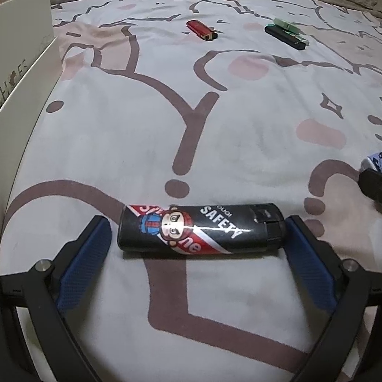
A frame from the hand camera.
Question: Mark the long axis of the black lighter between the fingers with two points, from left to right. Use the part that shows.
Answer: (118, 228) and (285, 226)

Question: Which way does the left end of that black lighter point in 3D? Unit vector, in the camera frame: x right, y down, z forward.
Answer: x=-1.00, y=0.01, z=0.02

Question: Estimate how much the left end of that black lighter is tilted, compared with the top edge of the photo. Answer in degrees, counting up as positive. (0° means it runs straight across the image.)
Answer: -1

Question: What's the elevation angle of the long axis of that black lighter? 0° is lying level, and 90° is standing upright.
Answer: 0 degrees

